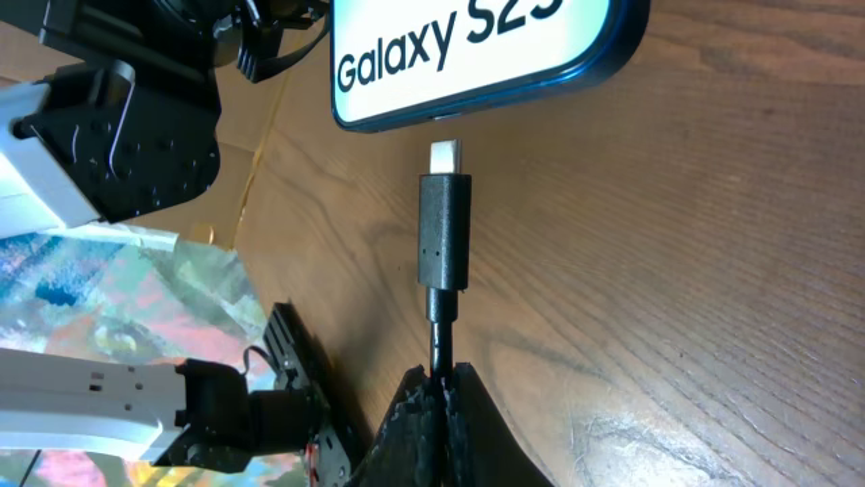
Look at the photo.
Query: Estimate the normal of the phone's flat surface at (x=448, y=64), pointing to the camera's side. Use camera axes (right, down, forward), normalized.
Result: (-0.74, 0.06, -0.67)
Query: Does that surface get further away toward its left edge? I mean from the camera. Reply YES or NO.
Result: YES
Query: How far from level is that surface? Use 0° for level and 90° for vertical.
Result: 14°.
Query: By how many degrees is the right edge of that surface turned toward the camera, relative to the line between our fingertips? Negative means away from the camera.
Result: 48
